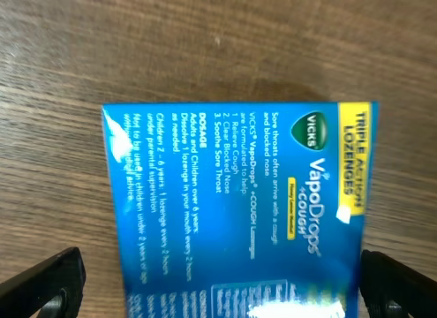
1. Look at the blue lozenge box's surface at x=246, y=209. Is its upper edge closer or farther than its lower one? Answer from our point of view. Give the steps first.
Normal (right, down, forward): x=0.08, y=0.14, z=-0.99
Result: Closer.
